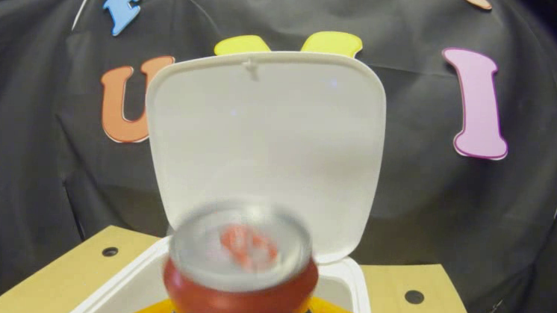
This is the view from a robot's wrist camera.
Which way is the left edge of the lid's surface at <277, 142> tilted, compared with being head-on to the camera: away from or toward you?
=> away
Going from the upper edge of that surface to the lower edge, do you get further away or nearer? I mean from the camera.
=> further away
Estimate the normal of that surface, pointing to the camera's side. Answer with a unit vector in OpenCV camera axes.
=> (-0.16, 0.21, -0.96)
